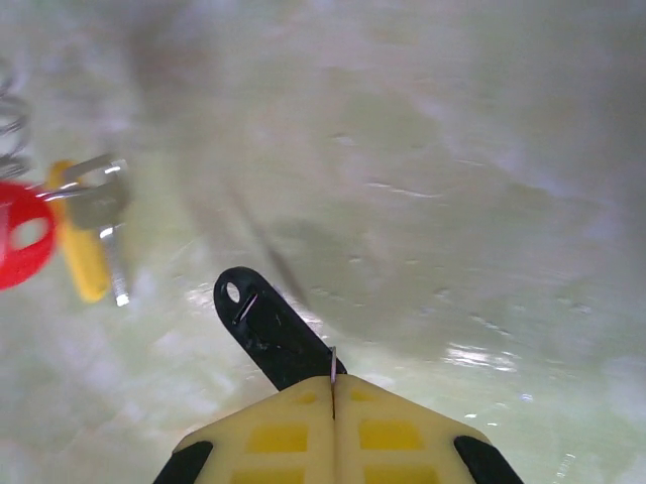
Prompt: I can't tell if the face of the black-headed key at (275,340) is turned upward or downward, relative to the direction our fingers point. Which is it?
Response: up

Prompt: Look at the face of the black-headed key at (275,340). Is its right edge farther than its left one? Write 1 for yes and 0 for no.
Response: 0

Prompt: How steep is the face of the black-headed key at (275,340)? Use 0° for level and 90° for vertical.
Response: 13 degrees

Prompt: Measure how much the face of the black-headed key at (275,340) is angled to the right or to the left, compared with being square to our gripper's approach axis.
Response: 13 degrees left

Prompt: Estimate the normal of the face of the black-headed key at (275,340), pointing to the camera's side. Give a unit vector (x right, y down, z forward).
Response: (-0.23, -0.04, -0.97)

